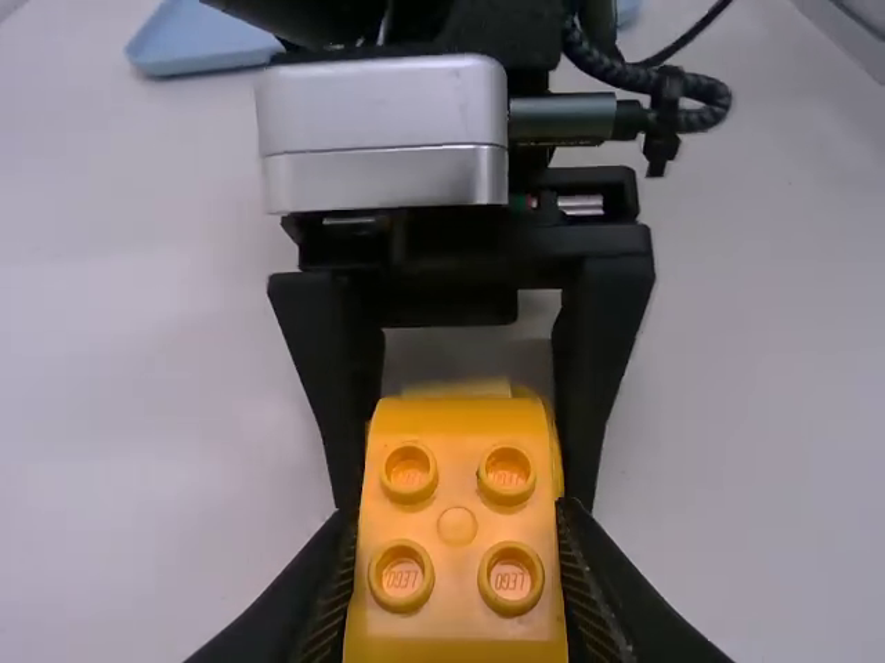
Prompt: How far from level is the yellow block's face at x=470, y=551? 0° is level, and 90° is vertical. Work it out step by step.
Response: Normal (right, down, forward): (-0.03, -0.63, -0.78)
Up: (-0.10, -0.63, -0.77)
Result: 4°

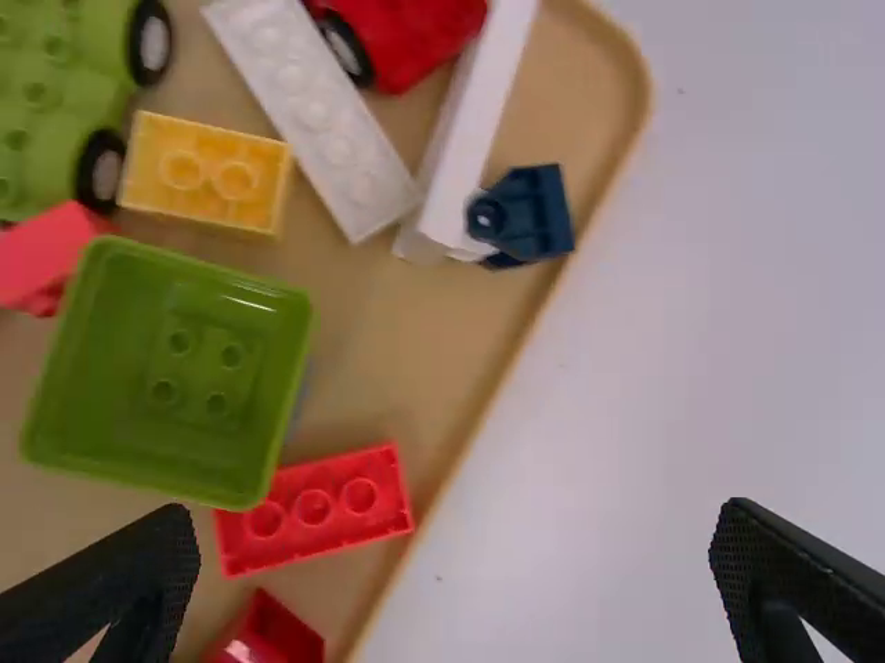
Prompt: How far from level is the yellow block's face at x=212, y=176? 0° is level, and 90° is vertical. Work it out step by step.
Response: Normal (right, down, forward): (0.19, -0.12, -0.98)
Up: (0.19, -0.07, -0.98)
Result: 3°

